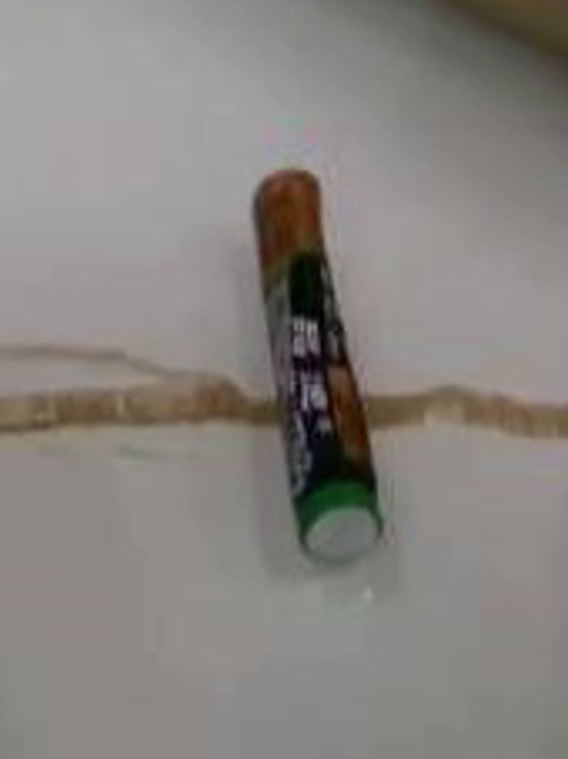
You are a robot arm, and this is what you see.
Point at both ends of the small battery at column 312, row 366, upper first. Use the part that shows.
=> column 278, row 173 and column 347, row 562
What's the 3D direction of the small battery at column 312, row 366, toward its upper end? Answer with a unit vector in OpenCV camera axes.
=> (-0.16, -0.78, 0.60)
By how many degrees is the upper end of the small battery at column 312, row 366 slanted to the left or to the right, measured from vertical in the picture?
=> 10 degrees to the left
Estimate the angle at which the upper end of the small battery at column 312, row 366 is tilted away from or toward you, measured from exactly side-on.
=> 38 degrees away from me
